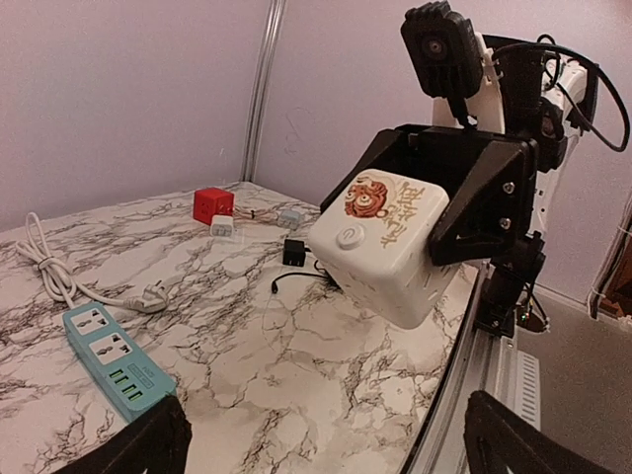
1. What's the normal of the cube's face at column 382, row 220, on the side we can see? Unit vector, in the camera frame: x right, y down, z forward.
[-0.46, -0.57, -0.69]
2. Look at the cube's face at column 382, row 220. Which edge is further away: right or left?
The left edge
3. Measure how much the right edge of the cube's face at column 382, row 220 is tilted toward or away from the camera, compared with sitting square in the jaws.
25° toward the camera
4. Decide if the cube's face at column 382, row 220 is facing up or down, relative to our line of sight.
Up
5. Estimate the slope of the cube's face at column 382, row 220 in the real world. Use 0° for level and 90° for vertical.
46°
